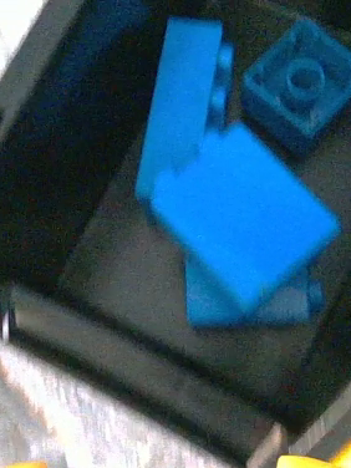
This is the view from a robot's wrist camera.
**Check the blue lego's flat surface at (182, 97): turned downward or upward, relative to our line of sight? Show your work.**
Normal (right, down, forward): (-0.08, -0.25, -0.96)
Result: Upward

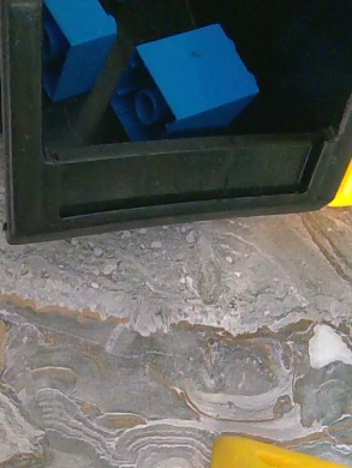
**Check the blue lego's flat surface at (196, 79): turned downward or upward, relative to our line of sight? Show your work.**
Normal (right, down, forward): (0.43, -0.33, -0.84)
Result: Upward

